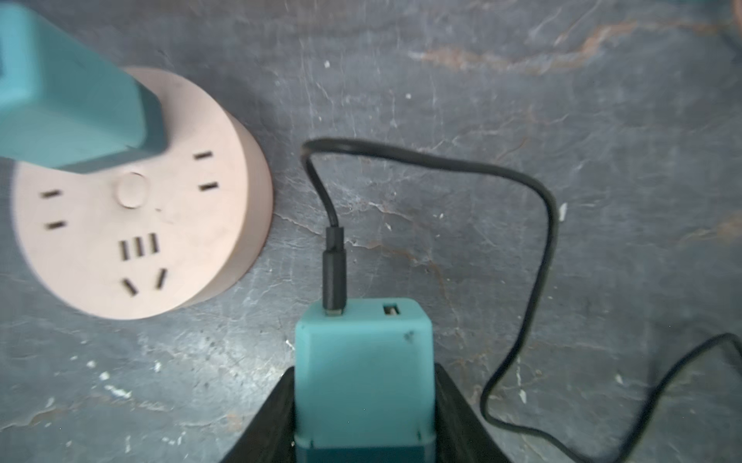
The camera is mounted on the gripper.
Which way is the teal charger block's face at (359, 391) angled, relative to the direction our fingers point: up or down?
up
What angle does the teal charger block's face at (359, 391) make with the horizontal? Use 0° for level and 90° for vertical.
1°
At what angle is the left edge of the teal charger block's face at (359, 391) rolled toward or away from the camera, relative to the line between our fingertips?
0°
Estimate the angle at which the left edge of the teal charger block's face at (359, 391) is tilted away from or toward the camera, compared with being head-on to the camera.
0°
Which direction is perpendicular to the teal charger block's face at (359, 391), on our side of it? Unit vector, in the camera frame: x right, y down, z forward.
(0.03, -0.04, -1.00)
